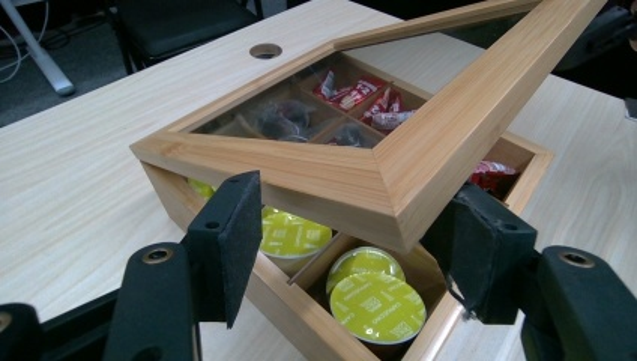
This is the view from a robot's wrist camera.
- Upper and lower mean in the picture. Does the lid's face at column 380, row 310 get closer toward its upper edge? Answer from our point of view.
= No
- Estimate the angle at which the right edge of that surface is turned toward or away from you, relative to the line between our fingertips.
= Away from me by 1 degree
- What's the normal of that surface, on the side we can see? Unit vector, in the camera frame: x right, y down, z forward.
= [0.02, -0.90, -0.44]
